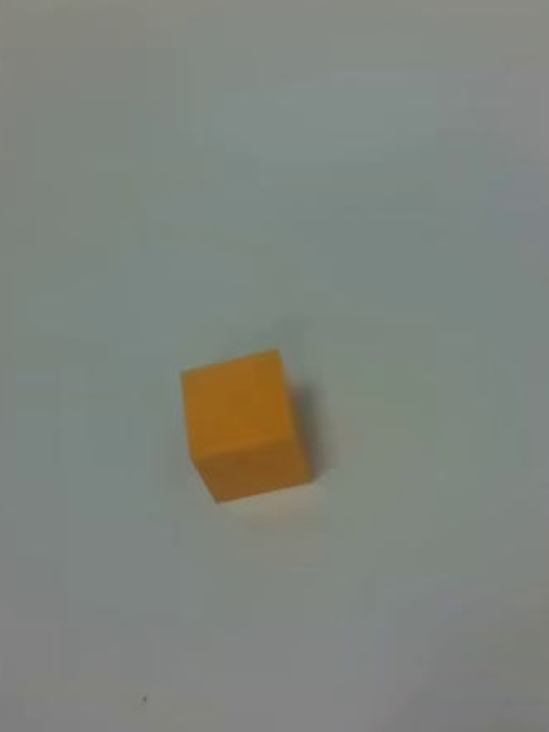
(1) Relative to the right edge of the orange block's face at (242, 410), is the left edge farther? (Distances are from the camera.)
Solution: Yes
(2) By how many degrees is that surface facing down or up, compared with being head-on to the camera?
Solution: Up by 30 degrees
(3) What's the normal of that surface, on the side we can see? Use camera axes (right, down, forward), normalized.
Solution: [-0.18, -0.53, -0.83]
